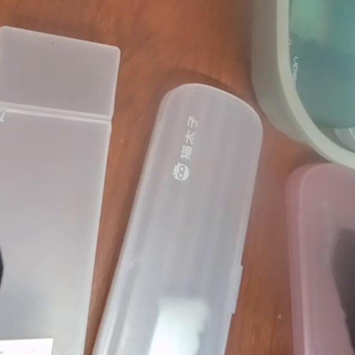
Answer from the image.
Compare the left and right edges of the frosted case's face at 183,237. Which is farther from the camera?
Right.
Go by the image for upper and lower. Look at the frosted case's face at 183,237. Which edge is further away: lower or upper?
Lower.
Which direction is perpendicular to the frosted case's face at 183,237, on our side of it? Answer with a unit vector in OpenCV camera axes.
[0.30, 0.15, -0.94]
